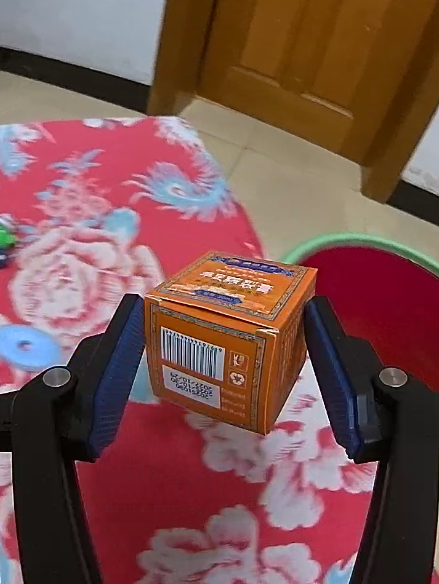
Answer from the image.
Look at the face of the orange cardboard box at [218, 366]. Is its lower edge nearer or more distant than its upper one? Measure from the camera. More distant
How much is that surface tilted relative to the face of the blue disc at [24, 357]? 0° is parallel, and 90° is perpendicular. 71 deg
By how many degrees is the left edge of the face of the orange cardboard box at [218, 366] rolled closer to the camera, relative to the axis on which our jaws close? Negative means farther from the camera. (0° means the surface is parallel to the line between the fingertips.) -23
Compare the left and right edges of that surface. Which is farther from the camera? Left
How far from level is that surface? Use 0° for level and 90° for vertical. 69 deg
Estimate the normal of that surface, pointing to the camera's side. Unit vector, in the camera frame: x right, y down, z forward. (-0.40, 0.40, -0.83)
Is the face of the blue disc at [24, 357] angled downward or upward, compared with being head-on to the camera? Up
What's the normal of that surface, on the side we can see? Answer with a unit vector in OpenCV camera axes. (0.20, -0.59, -0.78)
